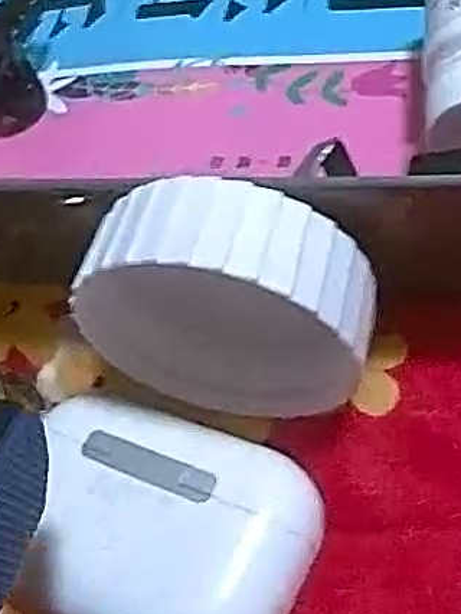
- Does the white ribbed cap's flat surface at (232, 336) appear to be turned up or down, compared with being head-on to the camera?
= Down
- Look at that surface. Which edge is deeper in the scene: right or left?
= The left edge
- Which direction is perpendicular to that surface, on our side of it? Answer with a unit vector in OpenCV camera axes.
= (-0.26, 0.81, -0.52)
